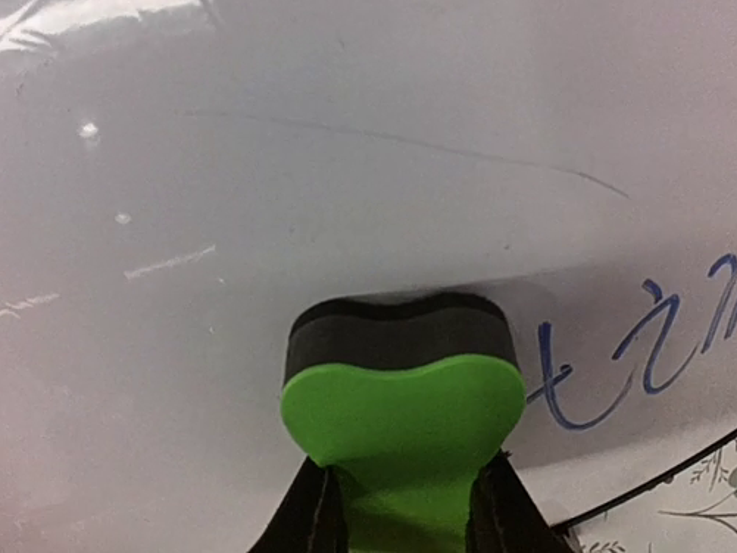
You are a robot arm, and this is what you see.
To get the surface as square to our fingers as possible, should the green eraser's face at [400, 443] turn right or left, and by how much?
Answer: turn it left by 1 deg
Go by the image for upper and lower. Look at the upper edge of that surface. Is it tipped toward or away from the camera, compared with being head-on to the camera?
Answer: toward
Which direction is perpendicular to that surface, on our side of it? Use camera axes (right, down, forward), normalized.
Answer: x=-0.04, y=0.50, z=-0.86
